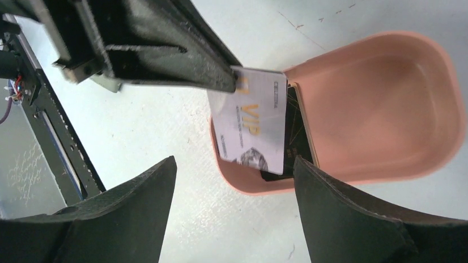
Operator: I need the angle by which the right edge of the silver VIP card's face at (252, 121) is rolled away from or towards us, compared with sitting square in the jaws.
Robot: 23 degrees towards
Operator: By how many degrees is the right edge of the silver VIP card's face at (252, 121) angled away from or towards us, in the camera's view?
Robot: 24 degrees towards
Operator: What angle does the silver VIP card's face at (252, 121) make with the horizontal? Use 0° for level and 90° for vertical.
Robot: 31 degrees
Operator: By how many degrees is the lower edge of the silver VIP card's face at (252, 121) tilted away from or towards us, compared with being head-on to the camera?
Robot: 34 degrees away
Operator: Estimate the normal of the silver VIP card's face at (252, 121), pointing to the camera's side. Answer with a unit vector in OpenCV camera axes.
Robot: [-0.40, 0.56, -0.73]
